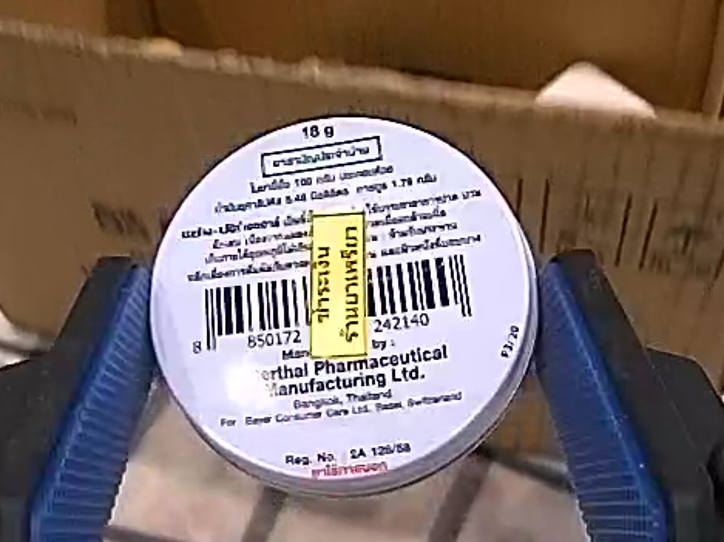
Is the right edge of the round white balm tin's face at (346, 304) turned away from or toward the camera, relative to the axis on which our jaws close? toward the camera
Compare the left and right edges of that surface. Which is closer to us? the right edge
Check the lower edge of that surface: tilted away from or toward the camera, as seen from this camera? toward the camera
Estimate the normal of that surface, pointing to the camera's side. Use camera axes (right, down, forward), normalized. [-0.14, -0.29, -0.95]
